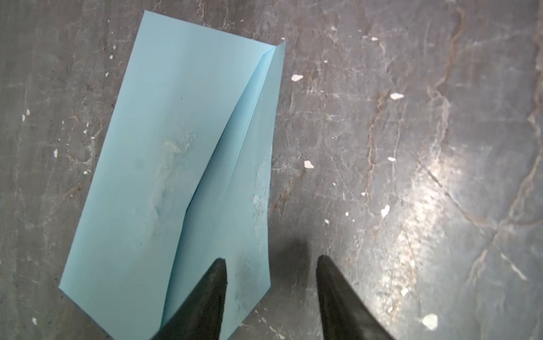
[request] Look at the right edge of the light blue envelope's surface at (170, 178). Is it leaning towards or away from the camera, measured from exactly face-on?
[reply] Towards the camera
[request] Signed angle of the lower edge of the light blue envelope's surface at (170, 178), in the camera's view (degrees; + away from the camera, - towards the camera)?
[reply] 3
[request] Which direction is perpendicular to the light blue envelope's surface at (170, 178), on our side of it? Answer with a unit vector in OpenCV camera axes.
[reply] [-0.23, 0.02, -0.97]
